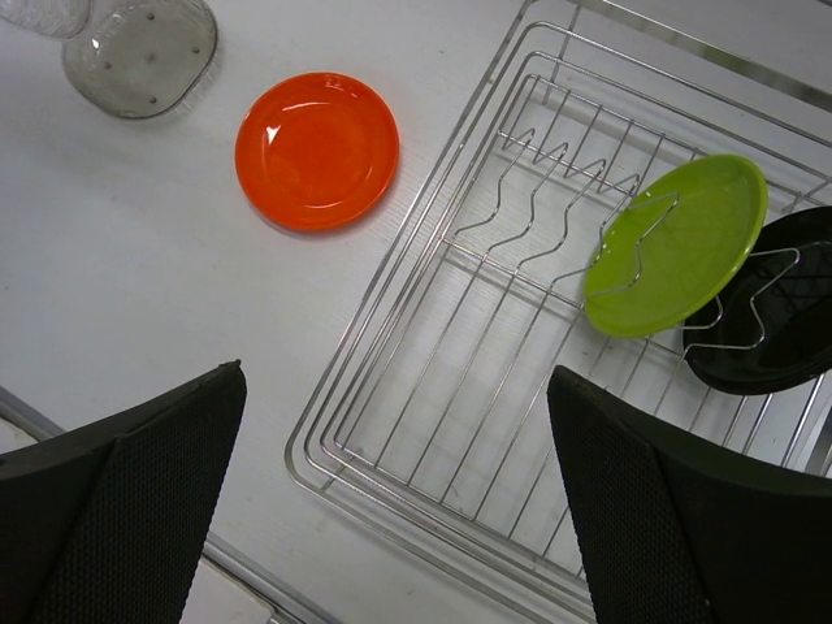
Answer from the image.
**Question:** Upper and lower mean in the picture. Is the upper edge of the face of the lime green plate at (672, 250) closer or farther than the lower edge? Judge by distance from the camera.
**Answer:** farther

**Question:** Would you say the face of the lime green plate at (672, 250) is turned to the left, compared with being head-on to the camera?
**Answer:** yes

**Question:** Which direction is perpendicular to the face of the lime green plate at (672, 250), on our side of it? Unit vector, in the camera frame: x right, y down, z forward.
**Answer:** (-0.82, -0.49, -0.31)

